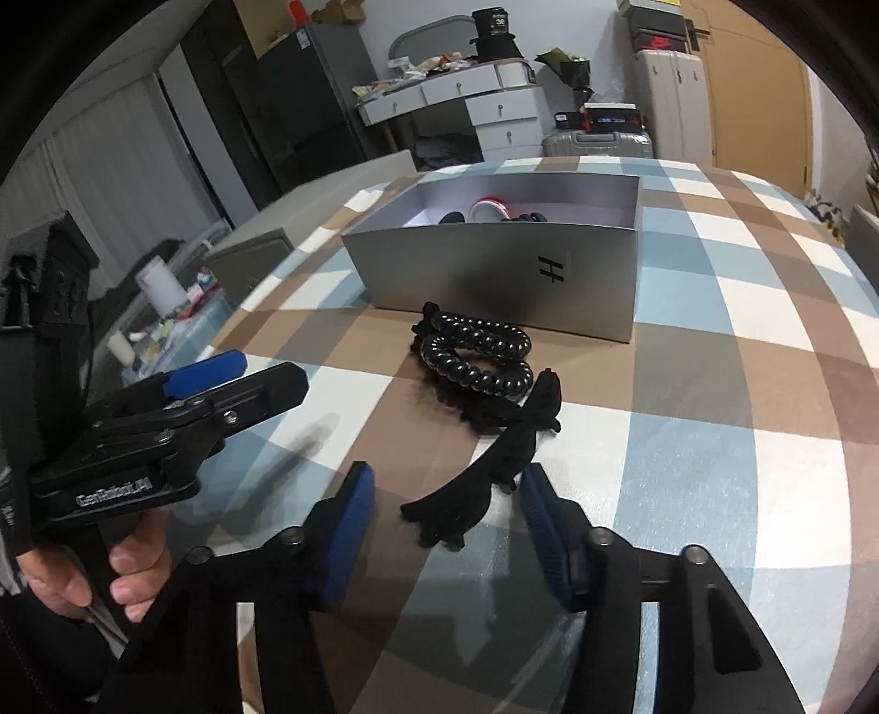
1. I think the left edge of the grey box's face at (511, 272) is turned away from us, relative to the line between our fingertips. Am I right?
Yes
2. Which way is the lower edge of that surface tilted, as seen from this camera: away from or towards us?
Away
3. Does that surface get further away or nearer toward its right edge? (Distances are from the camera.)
Nearer
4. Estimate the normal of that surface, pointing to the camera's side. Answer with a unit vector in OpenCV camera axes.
(-0.49, 0.68, -0.54)
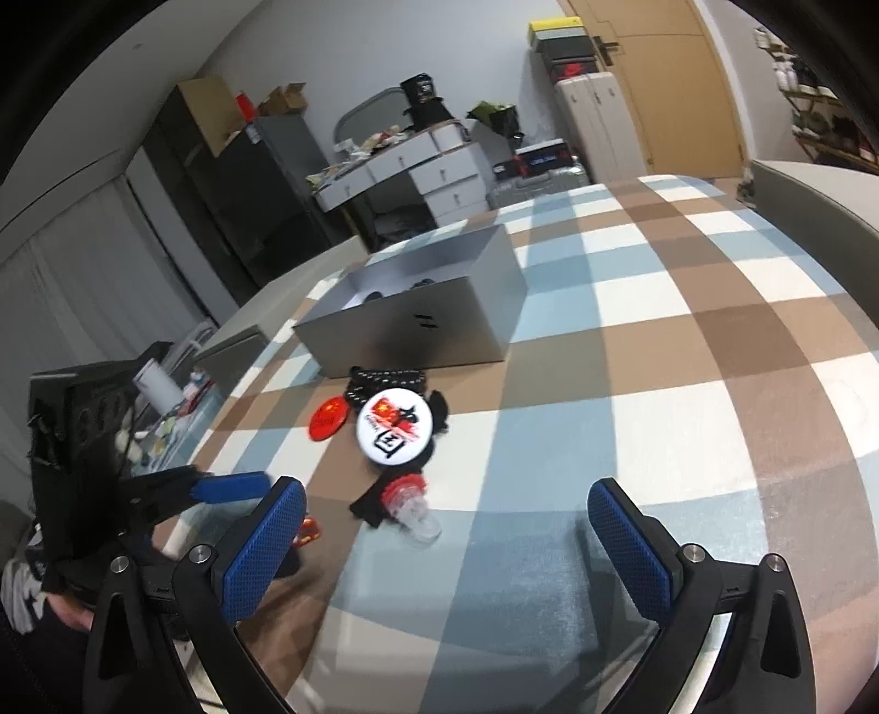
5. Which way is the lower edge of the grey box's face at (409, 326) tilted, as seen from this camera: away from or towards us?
Away
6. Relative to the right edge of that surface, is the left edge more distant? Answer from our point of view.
Yes
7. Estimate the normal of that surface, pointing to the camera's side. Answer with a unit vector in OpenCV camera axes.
(-0.36, 0.64, -0.68)
